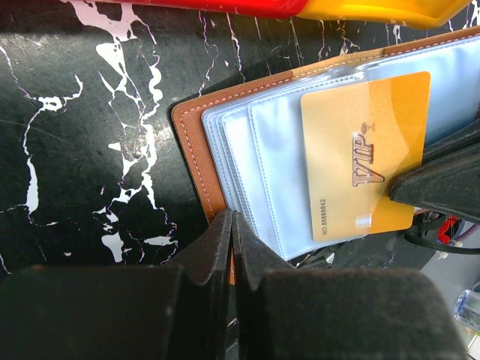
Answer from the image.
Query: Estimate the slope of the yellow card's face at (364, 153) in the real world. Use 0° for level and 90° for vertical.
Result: 36°
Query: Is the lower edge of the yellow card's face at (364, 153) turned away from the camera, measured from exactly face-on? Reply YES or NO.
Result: YES
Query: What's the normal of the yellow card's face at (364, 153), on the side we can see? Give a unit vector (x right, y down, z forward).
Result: x=0.04, y=0.50, z=-0.86
